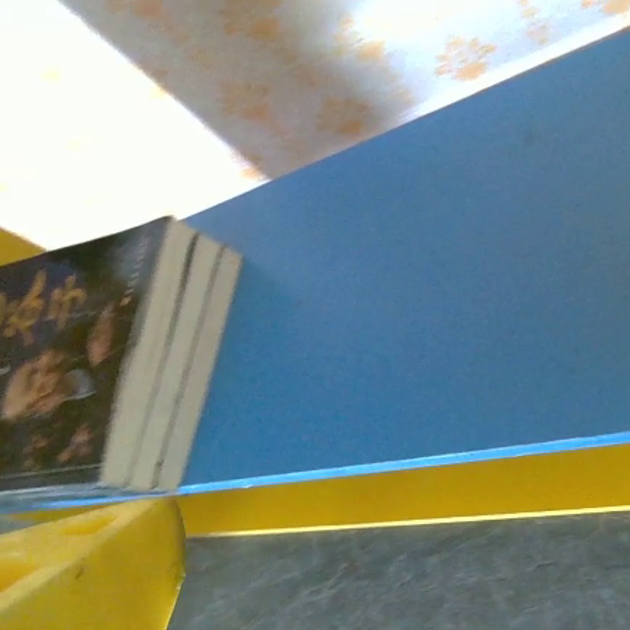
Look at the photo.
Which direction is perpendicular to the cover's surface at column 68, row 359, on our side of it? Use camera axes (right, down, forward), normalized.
(-0.66, -0.34, -0.67)

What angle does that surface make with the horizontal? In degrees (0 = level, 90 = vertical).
6 deg

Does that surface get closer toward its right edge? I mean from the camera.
Yes

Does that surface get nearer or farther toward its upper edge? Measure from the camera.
Farther

